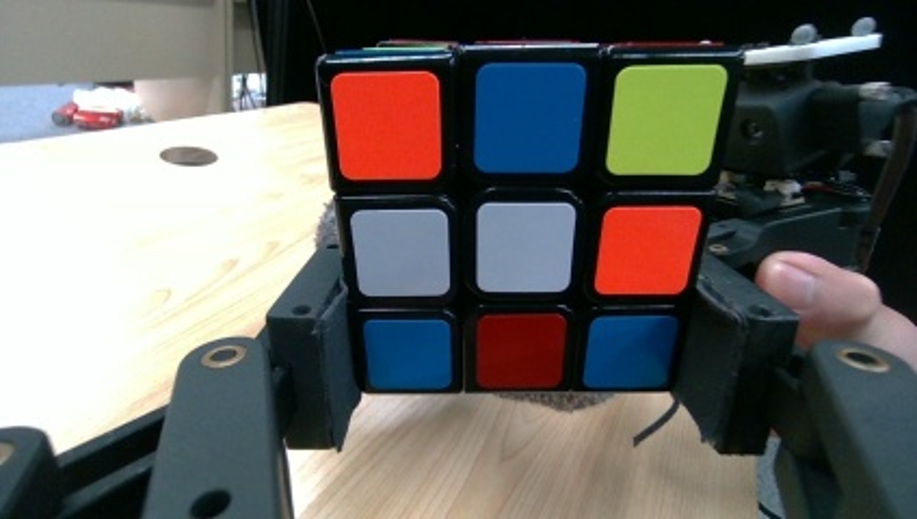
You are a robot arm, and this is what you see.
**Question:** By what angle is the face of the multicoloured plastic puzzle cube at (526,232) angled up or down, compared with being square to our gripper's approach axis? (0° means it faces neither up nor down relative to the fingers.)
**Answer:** Down by 5 degrees.

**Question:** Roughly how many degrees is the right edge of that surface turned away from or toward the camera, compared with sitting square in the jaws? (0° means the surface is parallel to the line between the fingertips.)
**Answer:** Toward the camera by 1 degree.

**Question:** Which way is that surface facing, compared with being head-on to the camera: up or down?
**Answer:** Down.

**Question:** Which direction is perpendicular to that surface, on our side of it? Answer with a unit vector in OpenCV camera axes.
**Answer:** x=-0.02, y=0.40, z=-0.92

